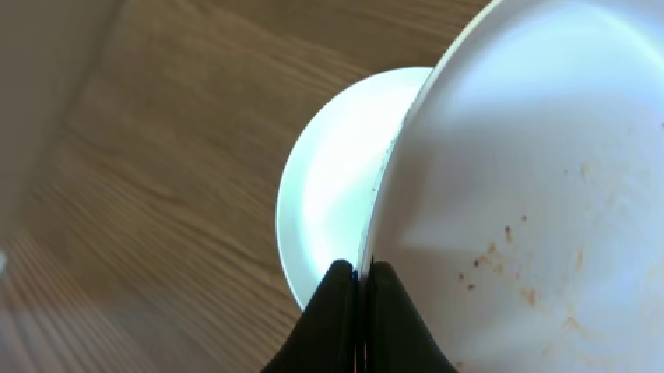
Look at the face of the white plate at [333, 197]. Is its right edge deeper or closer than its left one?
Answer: Closer.
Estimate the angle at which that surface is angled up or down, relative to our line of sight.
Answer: Up by 5°.
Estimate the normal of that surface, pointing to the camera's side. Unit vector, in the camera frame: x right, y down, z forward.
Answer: x=-0.45, y=-0.10, z=-0.89
